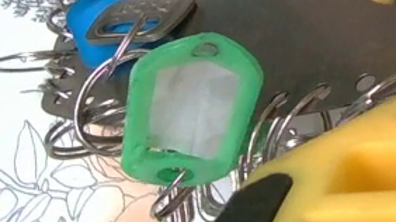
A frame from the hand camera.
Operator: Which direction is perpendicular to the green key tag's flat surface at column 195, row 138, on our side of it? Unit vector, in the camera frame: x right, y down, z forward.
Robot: x=-0.16, y=0.77, z=-0.62
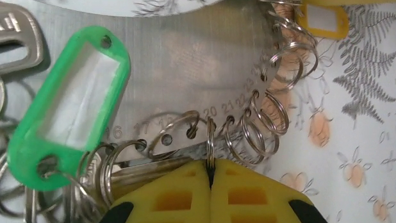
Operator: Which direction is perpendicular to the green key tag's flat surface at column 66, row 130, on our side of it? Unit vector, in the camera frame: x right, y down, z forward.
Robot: x=0.60, y=-0.02, z=-0.80
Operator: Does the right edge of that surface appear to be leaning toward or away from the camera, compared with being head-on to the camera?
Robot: away from the camera
